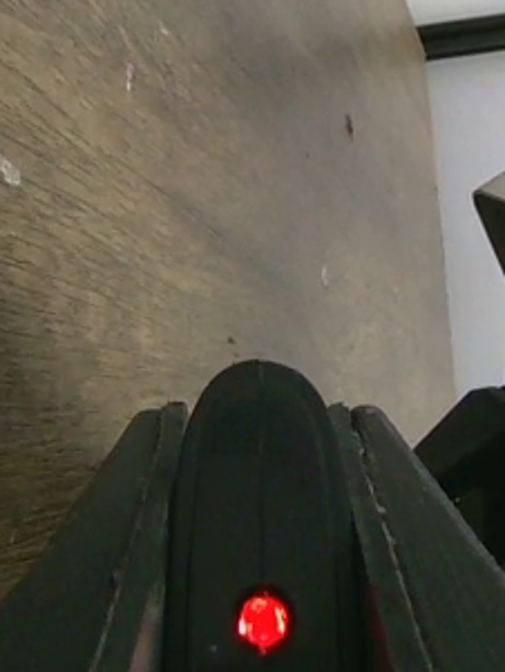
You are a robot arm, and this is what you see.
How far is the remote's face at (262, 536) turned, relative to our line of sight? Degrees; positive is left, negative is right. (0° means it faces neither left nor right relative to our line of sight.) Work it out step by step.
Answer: Normal (right, down, forward): [0.02, -0.75, -0.66]
Result: -2
